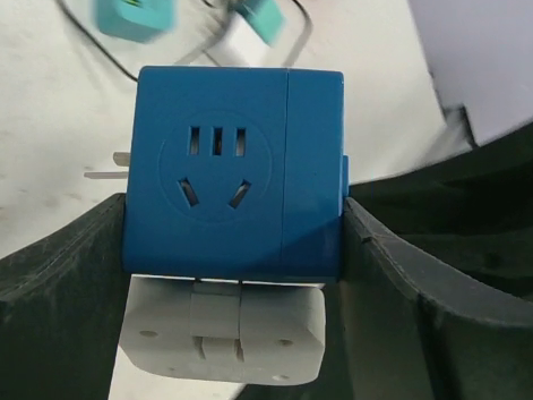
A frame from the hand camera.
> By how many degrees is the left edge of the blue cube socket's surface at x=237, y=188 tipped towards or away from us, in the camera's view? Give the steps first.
Normal (right, down, forward): (-0.02, -0.18, -0.98)
Result: away by 5 deg
